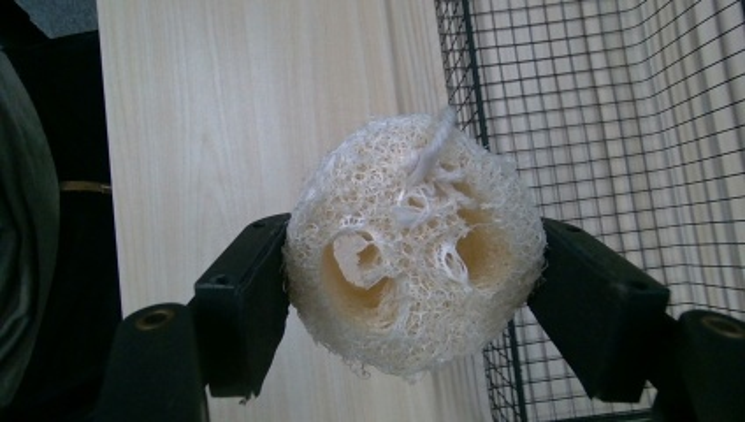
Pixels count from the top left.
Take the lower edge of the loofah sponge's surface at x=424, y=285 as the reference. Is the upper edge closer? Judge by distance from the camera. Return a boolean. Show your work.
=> Normal (right, down, forward): x=0.03, y=0.17, z=-0.98
Result: true
